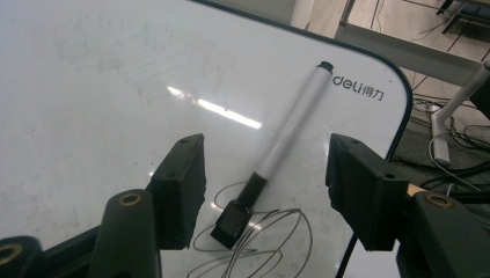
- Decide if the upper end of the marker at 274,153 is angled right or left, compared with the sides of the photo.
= Right
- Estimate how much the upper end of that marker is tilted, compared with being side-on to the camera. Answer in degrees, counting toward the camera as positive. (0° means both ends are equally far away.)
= -5
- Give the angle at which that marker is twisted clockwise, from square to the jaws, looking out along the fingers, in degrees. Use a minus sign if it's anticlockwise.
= 33
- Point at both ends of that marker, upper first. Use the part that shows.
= 329,63 and 220,243
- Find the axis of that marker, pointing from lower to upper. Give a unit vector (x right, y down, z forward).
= (0.52, -0.85, 0.06)
